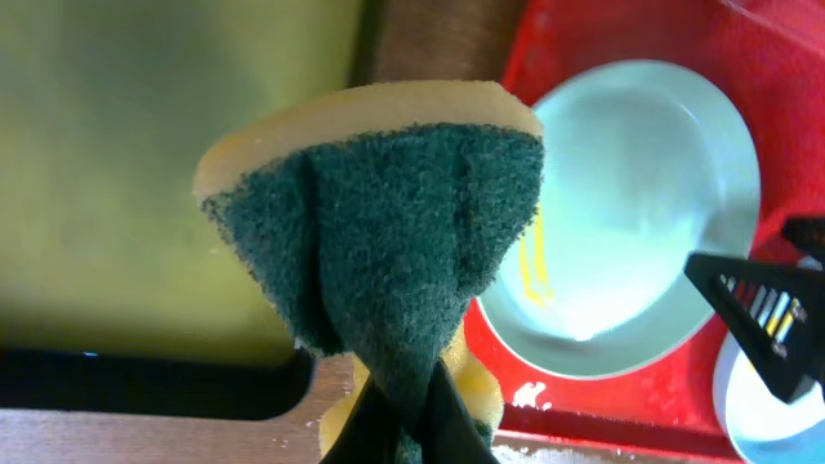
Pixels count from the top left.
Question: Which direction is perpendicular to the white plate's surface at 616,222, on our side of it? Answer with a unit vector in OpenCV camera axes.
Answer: (0.19, 0.25, -0.95)

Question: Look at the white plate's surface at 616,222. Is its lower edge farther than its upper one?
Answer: Yes.

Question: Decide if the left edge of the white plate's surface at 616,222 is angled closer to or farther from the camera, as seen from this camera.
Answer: Closer to the camera.

